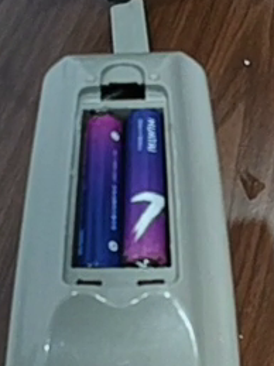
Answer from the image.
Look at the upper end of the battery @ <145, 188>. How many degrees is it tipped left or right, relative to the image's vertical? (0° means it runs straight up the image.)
Left by 1°

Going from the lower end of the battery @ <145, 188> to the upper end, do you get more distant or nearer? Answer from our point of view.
More distant

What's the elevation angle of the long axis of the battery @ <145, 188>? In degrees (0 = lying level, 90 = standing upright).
13°

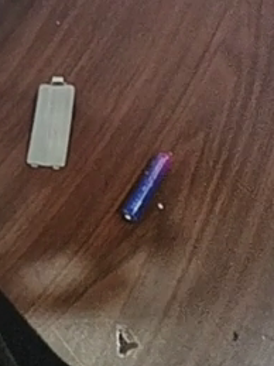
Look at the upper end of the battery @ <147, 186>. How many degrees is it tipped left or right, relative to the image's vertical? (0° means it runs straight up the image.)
Right by 32°

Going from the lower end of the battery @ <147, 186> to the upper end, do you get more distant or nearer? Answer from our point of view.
More distant

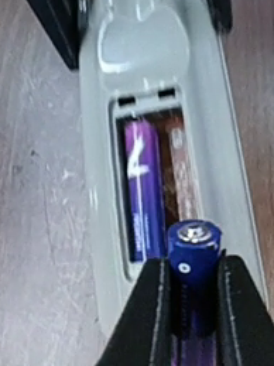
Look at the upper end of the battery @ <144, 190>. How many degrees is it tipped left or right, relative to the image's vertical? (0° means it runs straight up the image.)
Left by 5°

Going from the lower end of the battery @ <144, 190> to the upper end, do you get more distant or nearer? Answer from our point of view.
More distant

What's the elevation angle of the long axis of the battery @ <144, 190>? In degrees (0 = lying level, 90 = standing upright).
5°

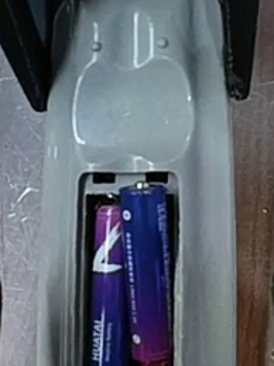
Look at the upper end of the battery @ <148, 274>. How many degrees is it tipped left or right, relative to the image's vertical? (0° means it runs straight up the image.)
Left by 3°

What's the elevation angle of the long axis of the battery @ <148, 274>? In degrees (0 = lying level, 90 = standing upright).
15°

